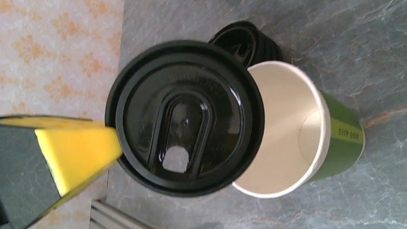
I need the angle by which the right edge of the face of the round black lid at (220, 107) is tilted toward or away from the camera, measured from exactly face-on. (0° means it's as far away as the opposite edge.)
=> 4 degrees toward
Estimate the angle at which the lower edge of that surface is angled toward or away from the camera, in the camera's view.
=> 2 degrees away
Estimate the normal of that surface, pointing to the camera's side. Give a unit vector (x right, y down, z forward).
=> (-0.14, 0.07, -0.99)
